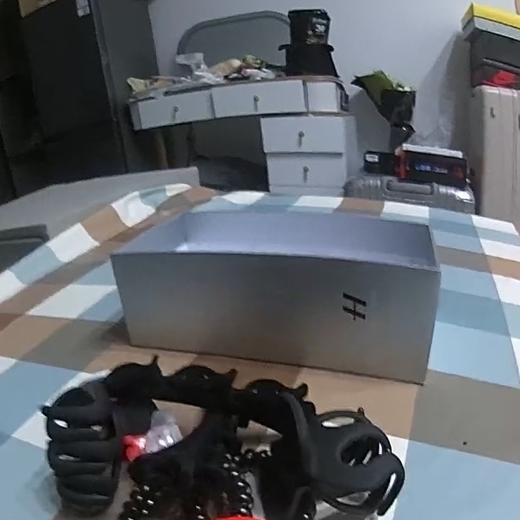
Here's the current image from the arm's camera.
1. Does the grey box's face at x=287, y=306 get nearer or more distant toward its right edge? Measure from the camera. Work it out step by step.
Normal (right, down, forward): x=-0.30, y=0.33, z=-0.90
Result: Nearer
